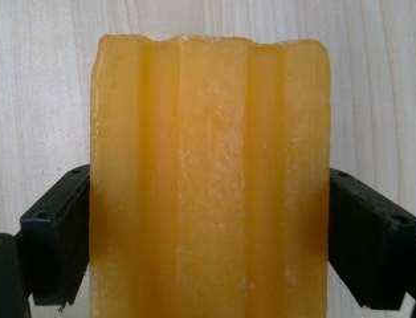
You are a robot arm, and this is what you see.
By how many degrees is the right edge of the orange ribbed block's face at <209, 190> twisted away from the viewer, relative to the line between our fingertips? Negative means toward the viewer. 0
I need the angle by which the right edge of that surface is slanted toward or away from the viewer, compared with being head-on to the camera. Away from the viewer by 7 degrees.
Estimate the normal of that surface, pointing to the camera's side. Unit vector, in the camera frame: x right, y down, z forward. (0.11, 0.02, -0.99)
